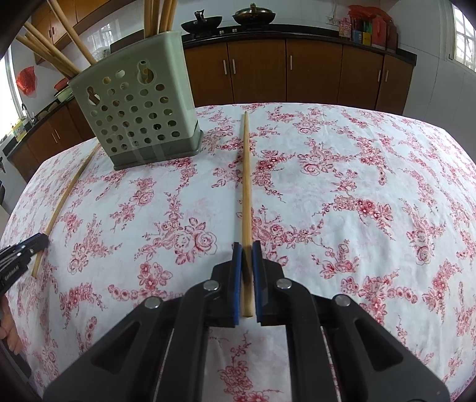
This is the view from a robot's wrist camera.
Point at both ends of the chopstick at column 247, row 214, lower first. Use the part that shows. column 248, row 316 and column 245, row 111
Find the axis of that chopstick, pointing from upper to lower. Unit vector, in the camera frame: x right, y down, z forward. [-0.02, 0.77, -0.64]
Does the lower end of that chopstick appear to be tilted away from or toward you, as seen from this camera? toward
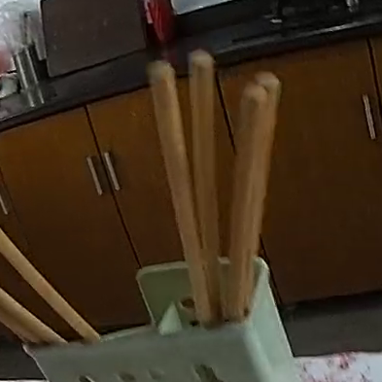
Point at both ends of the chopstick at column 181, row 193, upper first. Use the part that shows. column 161, row 59 and column 209, row 325
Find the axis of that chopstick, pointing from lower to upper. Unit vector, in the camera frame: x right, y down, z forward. [-0.13, -0.72, -0.68]
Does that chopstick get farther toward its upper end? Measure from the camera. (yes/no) no
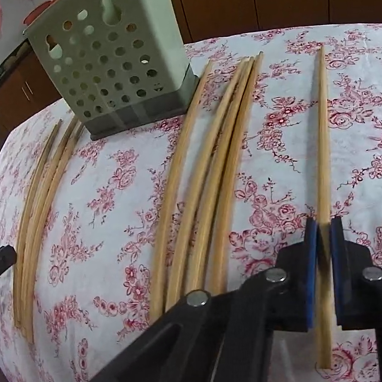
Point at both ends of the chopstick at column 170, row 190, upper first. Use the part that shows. column 211, row 60 and column 157, row 325
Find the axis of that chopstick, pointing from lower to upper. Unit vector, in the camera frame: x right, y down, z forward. [0.16, -0.85, 0.50]
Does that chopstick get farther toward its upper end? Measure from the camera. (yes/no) yes
